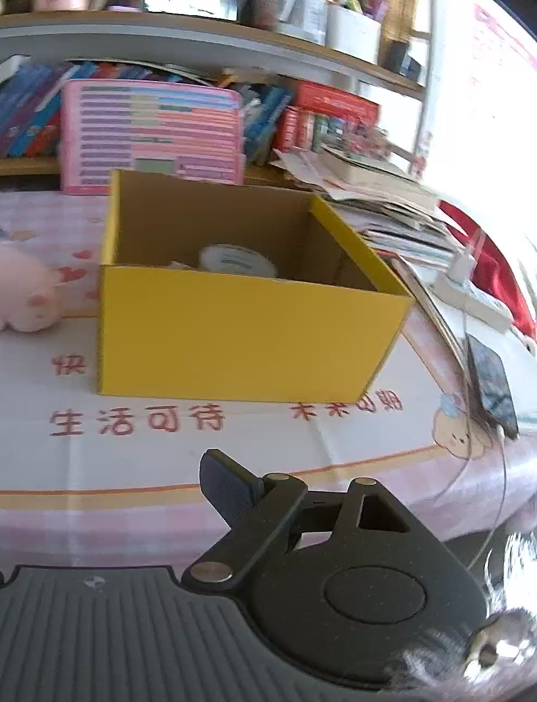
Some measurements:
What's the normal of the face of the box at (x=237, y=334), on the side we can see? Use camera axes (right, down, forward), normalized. [0.24, 0.68, -0.69]
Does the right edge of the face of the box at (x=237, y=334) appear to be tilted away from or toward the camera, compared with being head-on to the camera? Away
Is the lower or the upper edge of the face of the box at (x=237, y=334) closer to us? The upper edge
